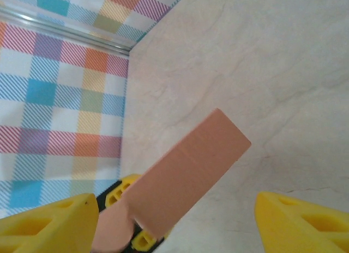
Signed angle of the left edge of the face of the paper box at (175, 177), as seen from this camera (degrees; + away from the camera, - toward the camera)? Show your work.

Normal (right, down, forward): [0.20, -0.15, -0.97]
Result: -12

